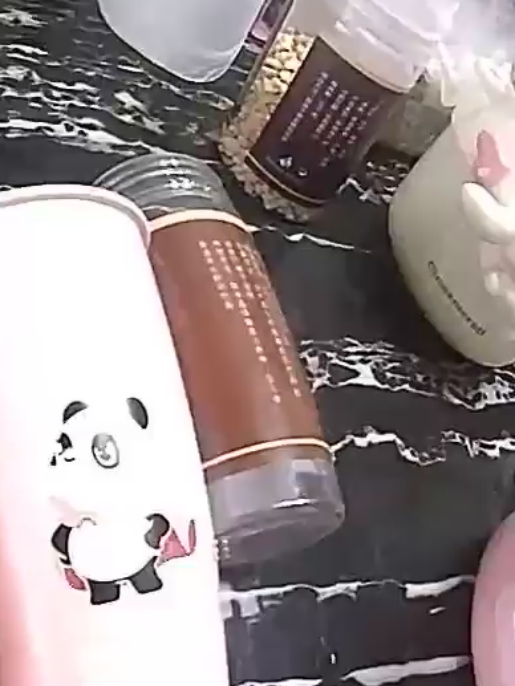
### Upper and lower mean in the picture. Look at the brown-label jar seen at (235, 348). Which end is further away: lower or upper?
the upper end

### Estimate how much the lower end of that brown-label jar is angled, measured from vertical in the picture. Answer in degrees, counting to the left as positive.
-17

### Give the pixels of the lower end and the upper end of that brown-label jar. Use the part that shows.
(283, 557) and (159, 147)

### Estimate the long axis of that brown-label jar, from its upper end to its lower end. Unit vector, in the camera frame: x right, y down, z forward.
(0.28, 0.88, -0.38)

